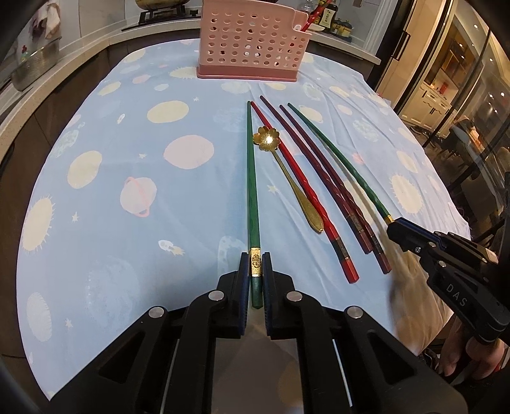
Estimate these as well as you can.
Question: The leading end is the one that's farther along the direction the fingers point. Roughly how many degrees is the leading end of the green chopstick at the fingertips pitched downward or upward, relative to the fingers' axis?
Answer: 42 degrees upward

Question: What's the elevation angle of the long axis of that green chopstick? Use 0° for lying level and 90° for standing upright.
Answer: 2 degrees

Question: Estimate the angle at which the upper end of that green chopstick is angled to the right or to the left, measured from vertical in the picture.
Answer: 3 degrees to the left

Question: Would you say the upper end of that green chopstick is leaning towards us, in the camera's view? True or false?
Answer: false

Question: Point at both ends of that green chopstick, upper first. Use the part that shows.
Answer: (248, 101) and (257, 308)

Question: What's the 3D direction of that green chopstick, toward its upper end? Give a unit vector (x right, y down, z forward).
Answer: x=-0.04, y=-0.85, z=0.53

